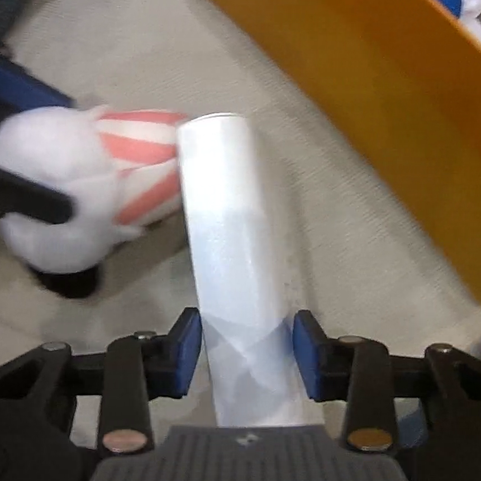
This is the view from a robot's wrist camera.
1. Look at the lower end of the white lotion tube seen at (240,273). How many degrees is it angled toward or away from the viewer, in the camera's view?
Toward the viewer by 6°.
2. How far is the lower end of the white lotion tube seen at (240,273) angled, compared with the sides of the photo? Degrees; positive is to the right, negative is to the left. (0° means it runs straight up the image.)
7
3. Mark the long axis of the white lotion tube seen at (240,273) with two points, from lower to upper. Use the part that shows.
(261,433) and (220,113)
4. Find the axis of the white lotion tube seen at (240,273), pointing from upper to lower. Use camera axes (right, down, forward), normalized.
[0.12, 0.98, -0.17]
